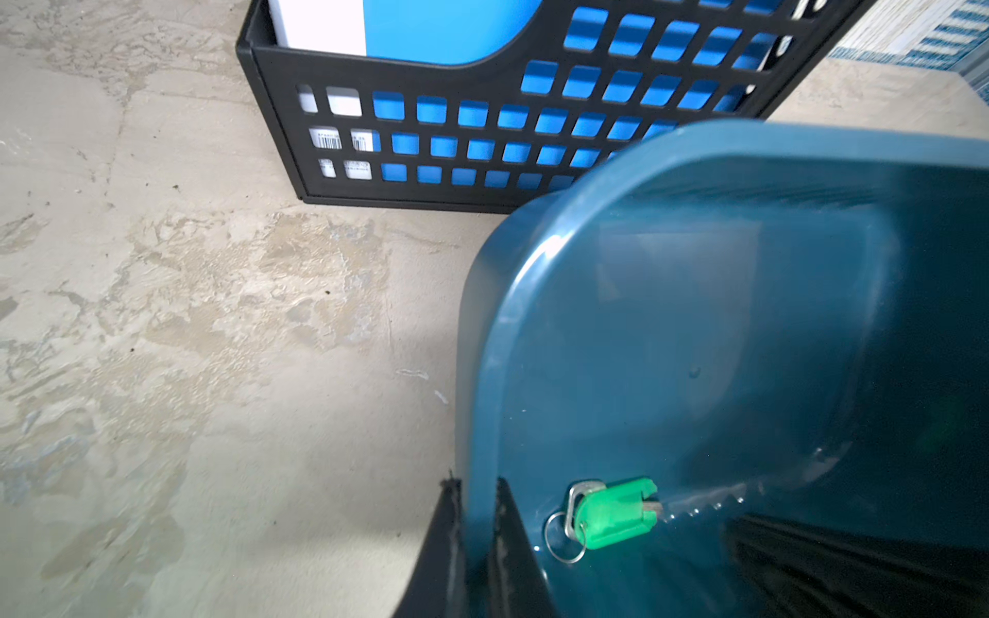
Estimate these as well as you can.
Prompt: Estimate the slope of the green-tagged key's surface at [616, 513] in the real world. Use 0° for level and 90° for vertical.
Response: 24 degrees

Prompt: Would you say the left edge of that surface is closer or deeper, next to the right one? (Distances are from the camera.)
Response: Closer

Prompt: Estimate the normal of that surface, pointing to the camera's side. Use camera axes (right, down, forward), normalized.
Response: x=0.31, y=-0.01, z=-0.95

